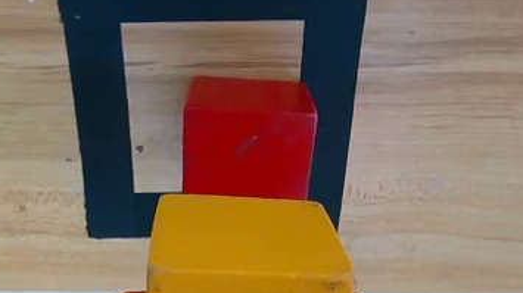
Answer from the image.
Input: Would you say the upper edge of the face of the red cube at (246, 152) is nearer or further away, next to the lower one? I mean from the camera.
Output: nearer
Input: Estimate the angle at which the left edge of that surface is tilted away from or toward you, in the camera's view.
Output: 2 degrees toward me
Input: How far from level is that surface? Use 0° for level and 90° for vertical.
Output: 2 degrees
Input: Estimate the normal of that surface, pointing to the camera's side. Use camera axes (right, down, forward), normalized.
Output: [0.06, 0.30, -0.95]
